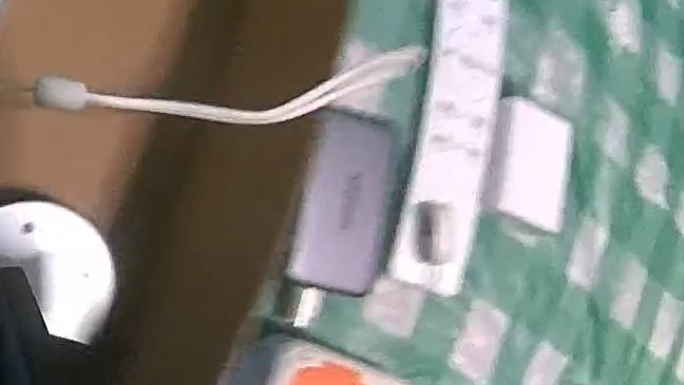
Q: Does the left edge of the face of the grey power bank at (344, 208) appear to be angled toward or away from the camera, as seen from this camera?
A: toward
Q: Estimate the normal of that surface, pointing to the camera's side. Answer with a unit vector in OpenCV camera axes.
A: (0.45, -0.01, -0.89)
